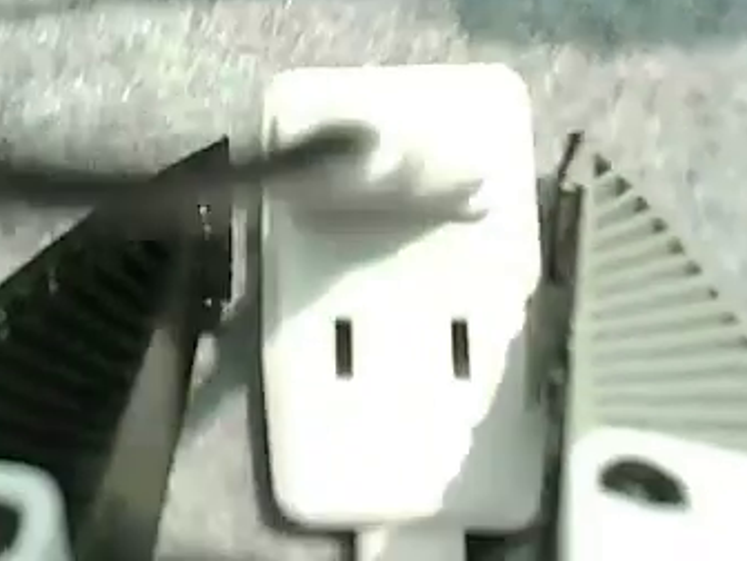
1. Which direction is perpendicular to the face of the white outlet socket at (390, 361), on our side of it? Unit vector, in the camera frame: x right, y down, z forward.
x=0.06, y=0.04, z=-1.00
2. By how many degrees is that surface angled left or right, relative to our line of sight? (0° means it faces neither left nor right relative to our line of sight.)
Right by 4°
